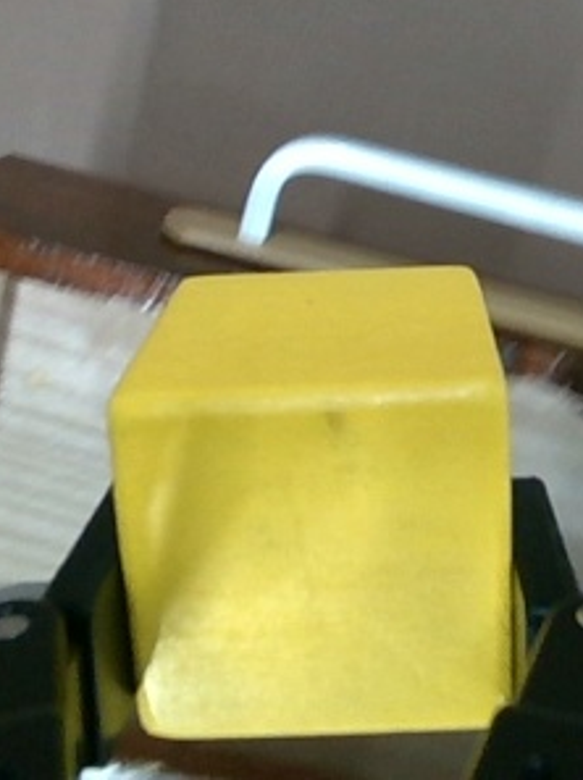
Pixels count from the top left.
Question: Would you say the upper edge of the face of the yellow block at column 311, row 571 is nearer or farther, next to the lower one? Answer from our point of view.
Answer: nearer

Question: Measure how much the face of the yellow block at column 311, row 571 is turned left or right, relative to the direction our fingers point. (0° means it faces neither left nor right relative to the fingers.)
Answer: 0°

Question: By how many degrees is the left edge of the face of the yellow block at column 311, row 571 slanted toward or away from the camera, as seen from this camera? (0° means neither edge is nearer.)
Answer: 5° away from the camera

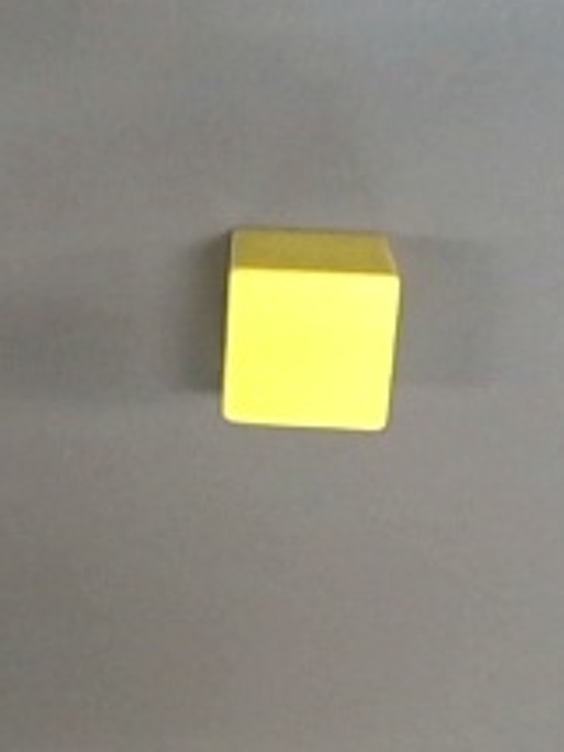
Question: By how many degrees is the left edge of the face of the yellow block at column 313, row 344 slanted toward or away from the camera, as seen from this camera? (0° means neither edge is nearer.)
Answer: 1° toward the camera

